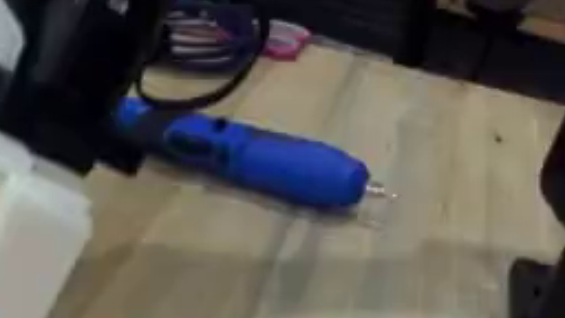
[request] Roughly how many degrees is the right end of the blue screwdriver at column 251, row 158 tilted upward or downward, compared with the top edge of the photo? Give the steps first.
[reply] Ends: right column 389, row 196; left column 115, row 120
Result: Down by 16°.
